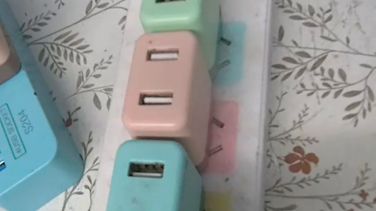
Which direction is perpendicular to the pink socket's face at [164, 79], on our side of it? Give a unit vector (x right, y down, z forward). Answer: x=-0.19, y=-0.47, z=-0.86
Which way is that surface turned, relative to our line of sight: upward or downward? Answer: up
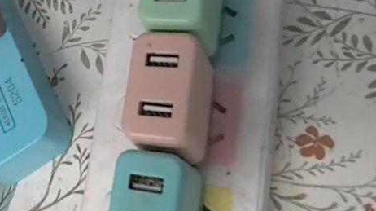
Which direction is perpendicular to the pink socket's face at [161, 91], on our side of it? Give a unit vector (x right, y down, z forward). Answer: x=-0.19, y=-0.25, z=-0.95
